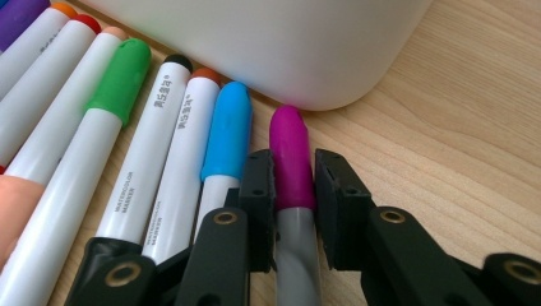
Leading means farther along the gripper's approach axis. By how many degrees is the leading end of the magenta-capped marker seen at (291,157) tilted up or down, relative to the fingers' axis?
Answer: up by 35 deg
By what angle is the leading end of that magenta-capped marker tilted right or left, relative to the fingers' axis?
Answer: left by 4 deg
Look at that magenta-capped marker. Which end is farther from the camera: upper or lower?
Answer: upper
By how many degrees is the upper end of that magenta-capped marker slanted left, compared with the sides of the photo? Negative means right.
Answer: 7
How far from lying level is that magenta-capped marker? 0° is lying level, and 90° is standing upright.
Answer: 8 deg
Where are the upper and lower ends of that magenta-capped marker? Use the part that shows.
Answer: (284,106) and (297,210)
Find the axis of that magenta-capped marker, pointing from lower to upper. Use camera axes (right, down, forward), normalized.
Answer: x=-0.06, y=-0.80, z=0.60
